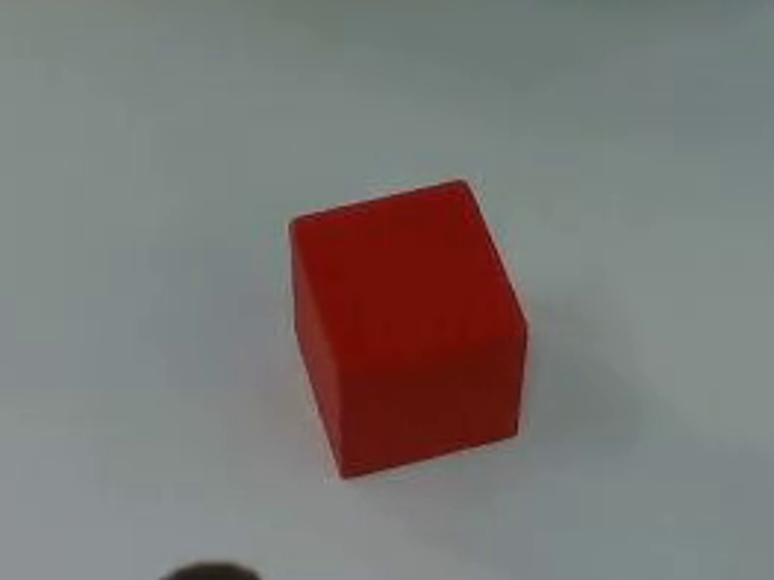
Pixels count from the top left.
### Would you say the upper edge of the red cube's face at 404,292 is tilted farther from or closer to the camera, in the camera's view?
Farther from the camera.

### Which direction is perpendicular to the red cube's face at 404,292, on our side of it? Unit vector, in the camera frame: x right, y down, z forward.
[0.02, -0.60, -0.80]

